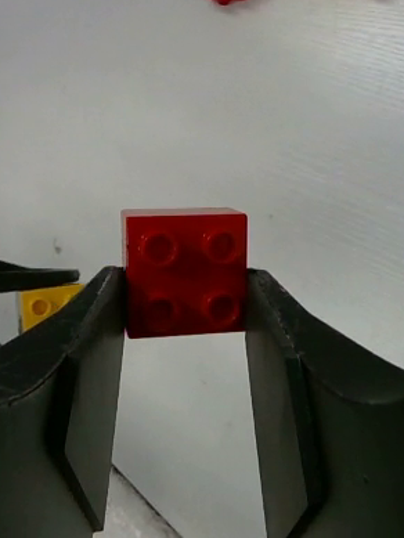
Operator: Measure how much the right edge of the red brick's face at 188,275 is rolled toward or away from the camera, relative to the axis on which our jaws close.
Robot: 6° away
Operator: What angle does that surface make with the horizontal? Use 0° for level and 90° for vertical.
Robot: 47°
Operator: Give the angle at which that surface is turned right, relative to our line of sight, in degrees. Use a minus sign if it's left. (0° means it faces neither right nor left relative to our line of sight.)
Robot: 5
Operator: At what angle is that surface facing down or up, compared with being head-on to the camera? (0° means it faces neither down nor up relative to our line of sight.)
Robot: 12° down
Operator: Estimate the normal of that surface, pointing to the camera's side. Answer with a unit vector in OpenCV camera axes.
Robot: [0.12, 0.20, -0.97]
